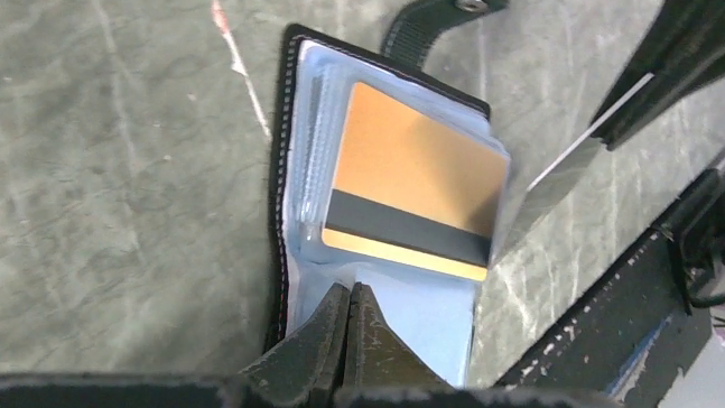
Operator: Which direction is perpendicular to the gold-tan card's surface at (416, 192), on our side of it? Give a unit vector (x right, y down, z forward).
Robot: x=0.59, y=0.02, z=-0.81
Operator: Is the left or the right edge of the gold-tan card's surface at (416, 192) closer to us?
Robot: Left.
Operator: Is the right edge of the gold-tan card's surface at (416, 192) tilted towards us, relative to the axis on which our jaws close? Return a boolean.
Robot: False
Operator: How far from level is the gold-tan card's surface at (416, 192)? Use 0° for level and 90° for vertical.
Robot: 3 degrees.
